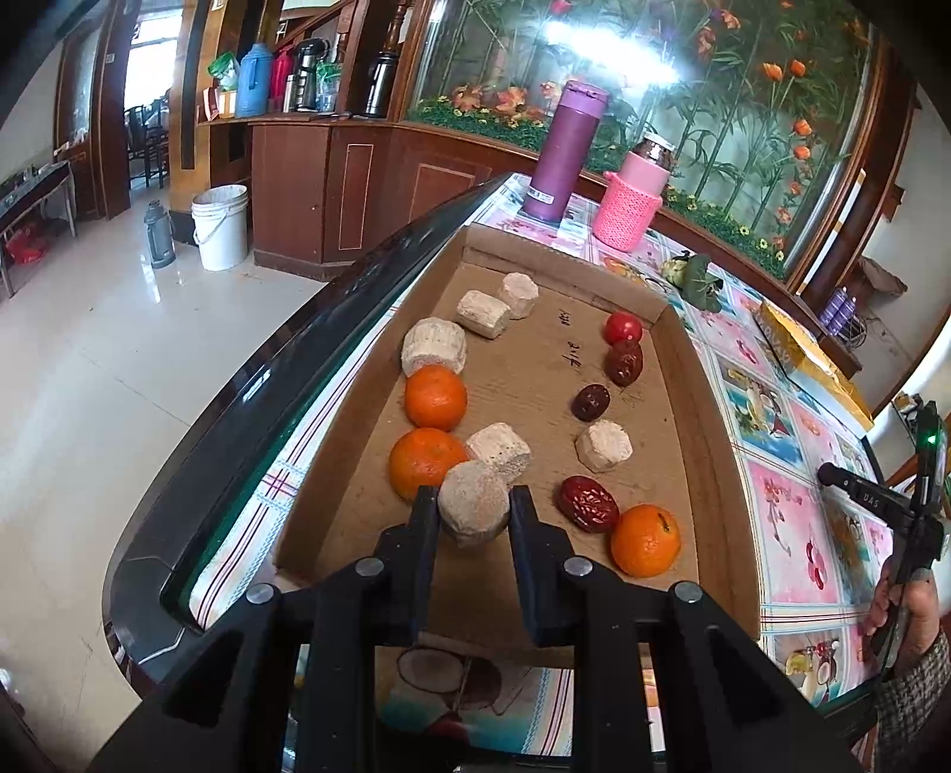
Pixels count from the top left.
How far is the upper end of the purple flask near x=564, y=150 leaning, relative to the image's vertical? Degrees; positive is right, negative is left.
21
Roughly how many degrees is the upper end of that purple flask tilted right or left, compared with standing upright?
Right by 1°.
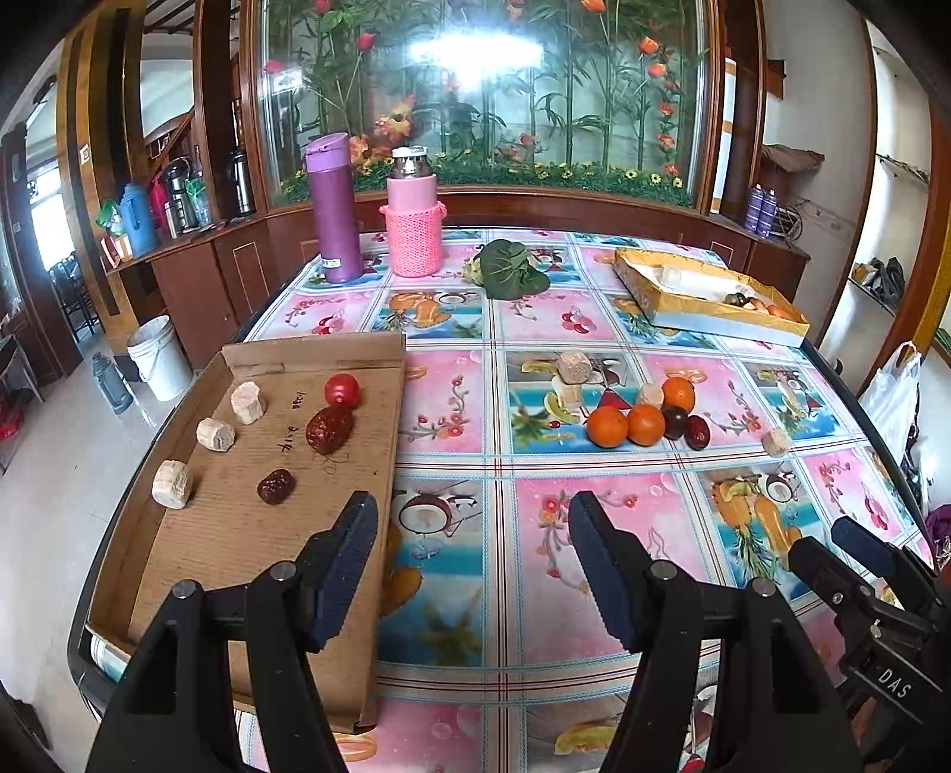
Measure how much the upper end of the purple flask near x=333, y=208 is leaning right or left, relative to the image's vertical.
Left by 8°.
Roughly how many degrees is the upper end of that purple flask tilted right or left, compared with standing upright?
0°.
